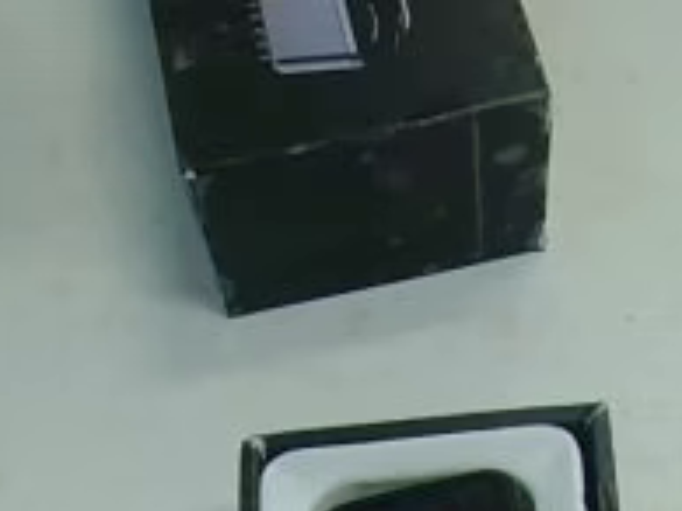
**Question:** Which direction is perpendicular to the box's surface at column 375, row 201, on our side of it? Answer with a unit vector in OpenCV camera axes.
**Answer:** (0.15, 0.60, -0.79)

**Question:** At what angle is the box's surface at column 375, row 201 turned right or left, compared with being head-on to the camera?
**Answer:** right by 12°

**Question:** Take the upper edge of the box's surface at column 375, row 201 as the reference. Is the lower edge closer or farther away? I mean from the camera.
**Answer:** farther away

